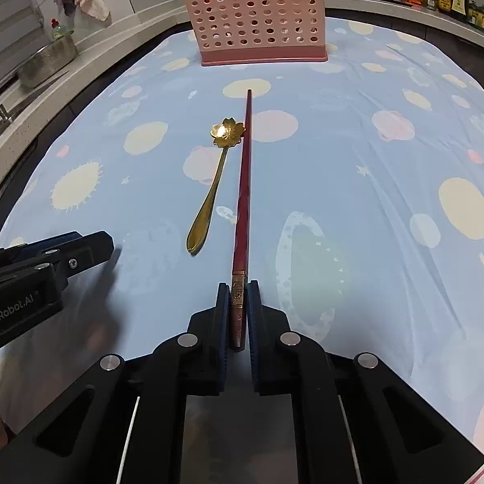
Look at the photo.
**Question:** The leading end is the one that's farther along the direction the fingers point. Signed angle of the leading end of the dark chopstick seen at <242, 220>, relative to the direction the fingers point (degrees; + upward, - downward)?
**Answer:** 42

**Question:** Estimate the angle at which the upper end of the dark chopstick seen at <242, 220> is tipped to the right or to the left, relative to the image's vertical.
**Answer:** Right by 3°

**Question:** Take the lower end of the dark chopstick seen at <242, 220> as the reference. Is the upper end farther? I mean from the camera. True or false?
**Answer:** True

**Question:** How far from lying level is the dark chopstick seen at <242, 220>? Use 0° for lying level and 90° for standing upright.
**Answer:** 1°

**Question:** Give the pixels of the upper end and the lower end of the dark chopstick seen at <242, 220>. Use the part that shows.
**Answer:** <249, 89> and <235, 350>

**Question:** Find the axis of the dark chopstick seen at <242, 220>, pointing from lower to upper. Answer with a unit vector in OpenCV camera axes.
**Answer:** [0.05, -0.86, 0.50]

